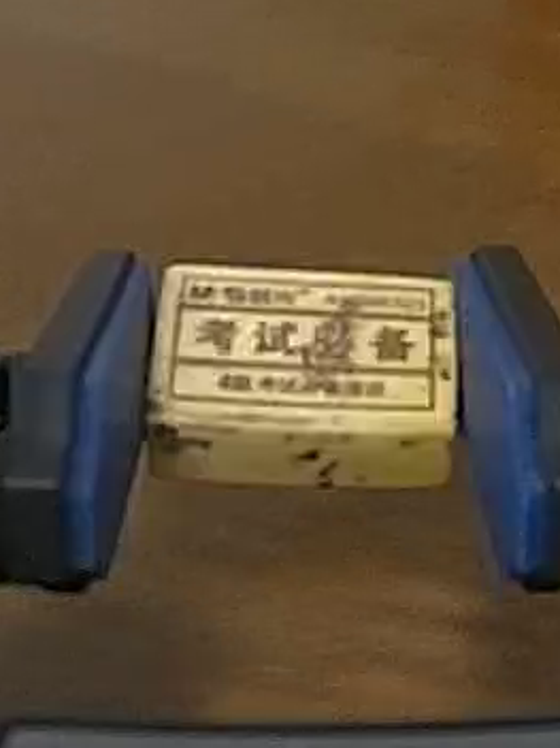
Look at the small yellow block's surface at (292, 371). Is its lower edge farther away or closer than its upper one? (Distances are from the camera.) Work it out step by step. Normal (right, down, forward): (0.03, -0.63, -0.78)
Result: closer
